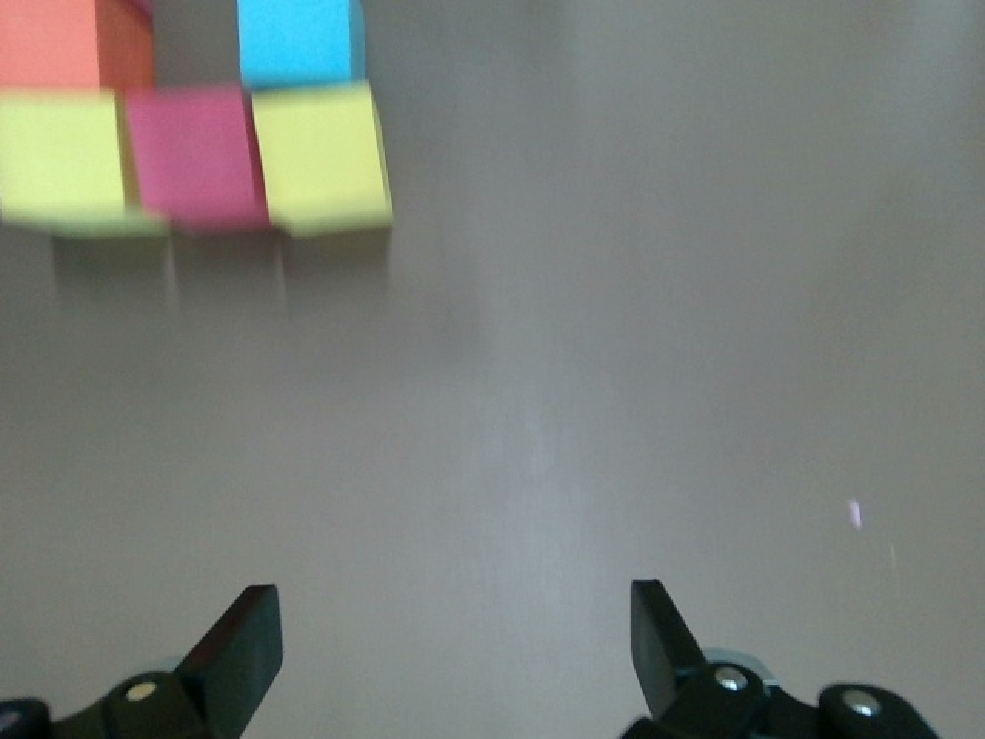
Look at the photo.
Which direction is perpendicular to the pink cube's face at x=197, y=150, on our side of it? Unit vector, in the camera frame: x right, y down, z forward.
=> (0.06, 0.10, -0.99)
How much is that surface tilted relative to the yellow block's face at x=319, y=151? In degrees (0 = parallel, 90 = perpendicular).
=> 3 degrees.
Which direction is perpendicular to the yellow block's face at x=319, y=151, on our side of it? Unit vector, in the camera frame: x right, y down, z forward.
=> (0.06, 0.15, -0.99)
